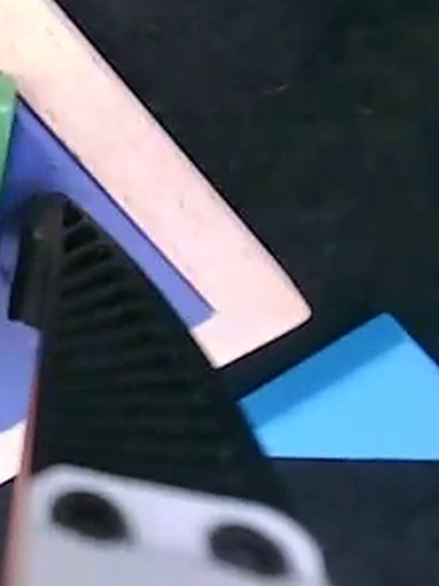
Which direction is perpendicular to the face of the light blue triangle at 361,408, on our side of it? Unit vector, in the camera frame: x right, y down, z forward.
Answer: [0.32, 0.66, -0.68]
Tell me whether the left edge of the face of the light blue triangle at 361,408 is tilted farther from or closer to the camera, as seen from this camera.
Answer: Closer
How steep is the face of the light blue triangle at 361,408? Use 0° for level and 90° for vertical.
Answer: 1 degree
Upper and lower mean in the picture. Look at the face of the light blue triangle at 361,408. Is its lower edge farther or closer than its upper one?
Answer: Farther
